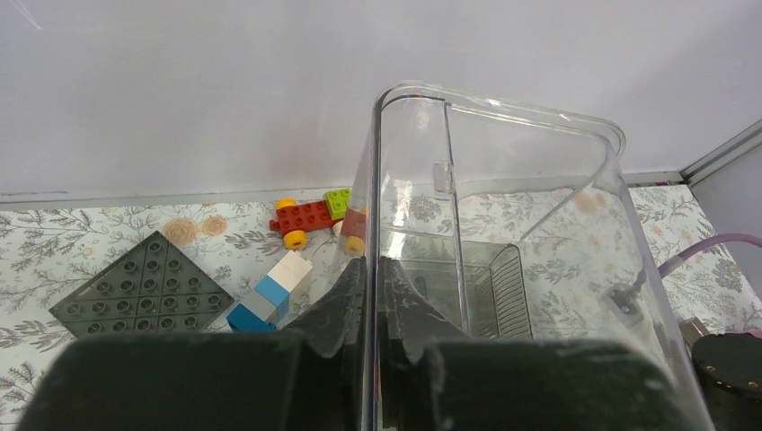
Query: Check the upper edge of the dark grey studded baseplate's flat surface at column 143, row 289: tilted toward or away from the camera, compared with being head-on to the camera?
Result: away
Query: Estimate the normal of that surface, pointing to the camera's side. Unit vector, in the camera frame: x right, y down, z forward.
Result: (0.22, -0.48, -0.85)
